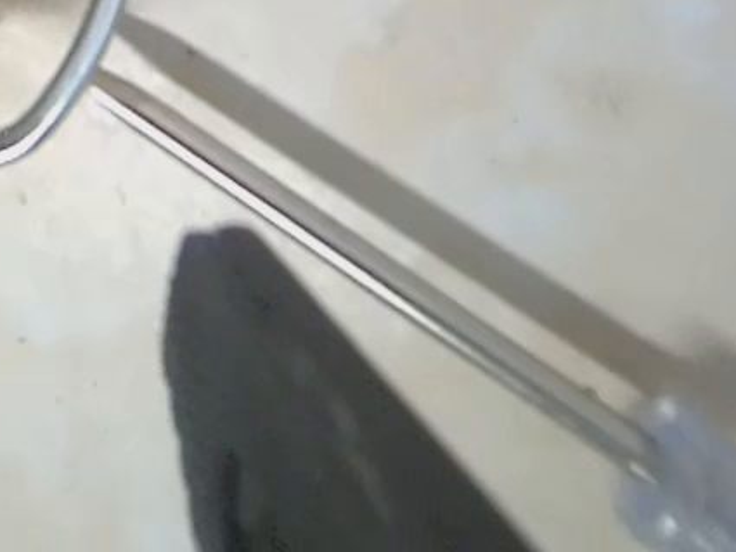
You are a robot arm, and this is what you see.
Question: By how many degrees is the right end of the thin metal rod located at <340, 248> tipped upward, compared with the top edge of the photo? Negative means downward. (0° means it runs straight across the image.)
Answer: -34

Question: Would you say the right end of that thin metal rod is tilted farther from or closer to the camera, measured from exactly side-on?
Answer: Farther

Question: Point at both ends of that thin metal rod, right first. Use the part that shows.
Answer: <658, 463> and <92, 81>

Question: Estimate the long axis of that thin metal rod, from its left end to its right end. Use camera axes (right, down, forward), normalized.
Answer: [0.86, 0.46, 0.23]

